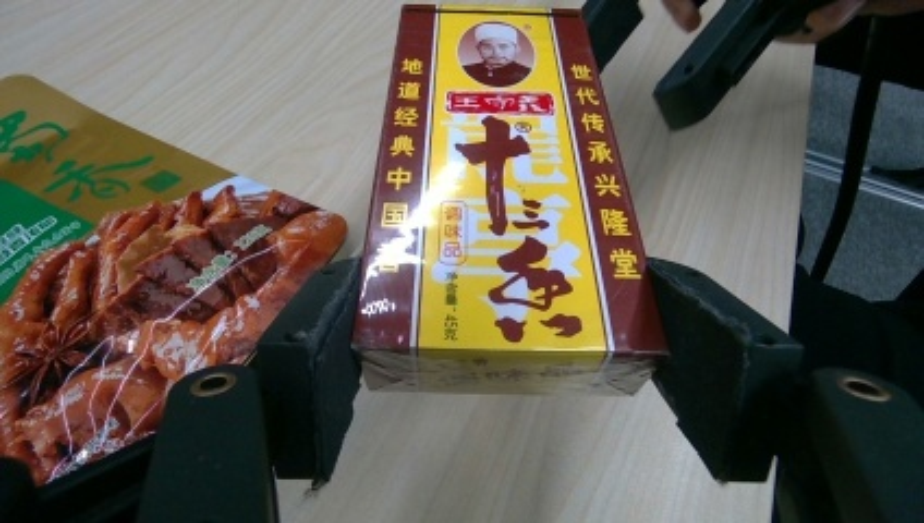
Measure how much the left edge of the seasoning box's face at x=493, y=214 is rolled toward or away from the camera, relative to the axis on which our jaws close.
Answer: toward by 2 deg
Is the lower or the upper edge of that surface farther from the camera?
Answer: upper
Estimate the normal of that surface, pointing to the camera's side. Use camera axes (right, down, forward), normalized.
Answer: (0.04, -0.56, -0.83)
